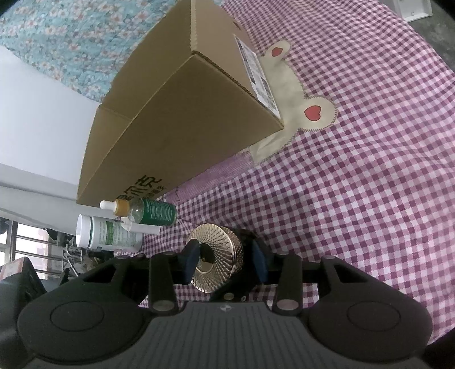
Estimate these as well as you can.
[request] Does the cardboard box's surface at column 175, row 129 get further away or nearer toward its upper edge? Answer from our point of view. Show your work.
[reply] Normal (right, down, forward): x=0.14, y=0.91, z=-0.39
Result: Nearer.
